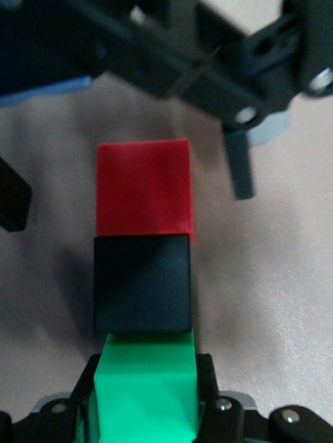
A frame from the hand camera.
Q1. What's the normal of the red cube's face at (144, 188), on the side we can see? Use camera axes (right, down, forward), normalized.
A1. (-0.08, -0.16, -0.98)

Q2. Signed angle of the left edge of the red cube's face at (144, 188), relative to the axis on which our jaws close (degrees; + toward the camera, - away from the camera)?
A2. -4

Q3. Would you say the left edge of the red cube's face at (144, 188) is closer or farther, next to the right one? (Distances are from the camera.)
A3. Farther.

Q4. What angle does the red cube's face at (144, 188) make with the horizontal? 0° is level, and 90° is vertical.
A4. 5°.

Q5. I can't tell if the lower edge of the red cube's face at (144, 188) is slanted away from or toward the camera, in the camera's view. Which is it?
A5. Toward the camera.

